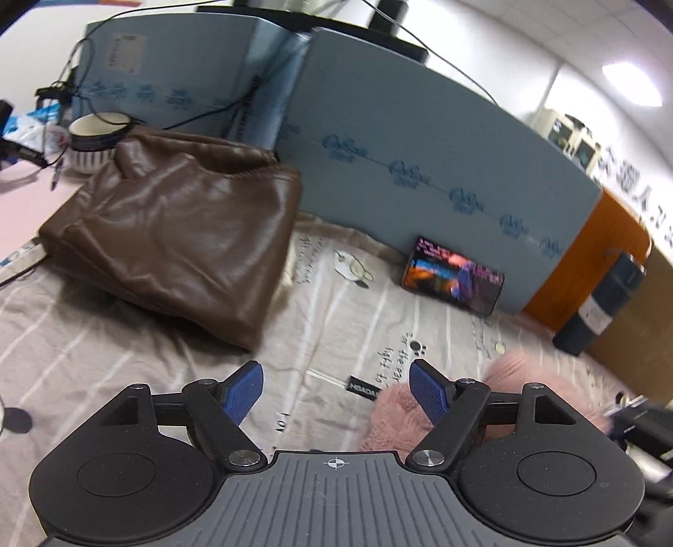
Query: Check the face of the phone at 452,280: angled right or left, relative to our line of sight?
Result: Right.
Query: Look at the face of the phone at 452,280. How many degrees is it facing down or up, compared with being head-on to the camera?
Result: Down by 8°.
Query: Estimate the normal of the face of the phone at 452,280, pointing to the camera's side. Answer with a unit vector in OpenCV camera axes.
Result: [0.12, 0.10, -0.99]
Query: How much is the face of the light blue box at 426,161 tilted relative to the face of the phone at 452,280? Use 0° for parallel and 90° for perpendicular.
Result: 29°.
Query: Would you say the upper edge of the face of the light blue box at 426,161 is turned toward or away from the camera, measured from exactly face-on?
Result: Toward.
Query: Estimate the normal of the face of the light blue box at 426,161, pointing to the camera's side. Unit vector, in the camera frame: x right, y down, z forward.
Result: [-0.06, 0.54, -0.84]
